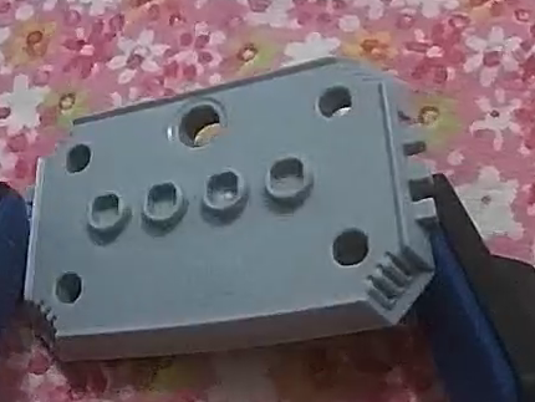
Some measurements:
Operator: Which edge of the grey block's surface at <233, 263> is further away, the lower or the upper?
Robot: Upper.
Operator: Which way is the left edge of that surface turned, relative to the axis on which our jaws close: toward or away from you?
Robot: Away.
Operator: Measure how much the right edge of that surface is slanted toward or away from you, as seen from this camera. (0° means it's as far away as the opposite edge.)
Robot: 20 deg toward.
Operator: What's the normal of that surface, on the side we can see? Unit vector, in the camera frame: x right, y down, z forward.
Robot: x=-0.28, y=-0.38, z=-0.88
